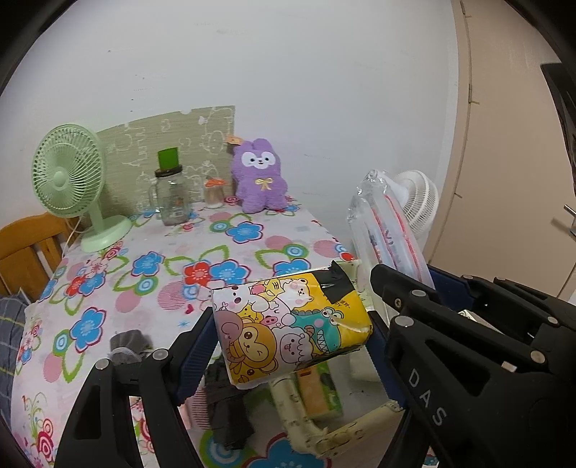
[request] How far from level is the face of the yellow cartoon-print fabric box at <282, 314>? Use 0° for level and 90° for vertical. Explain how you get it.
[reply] Normal (right, down, forward): [0.02, -0.80, -0.60]
Up: [0.03, -0.86, -0.50]
Result: 6°
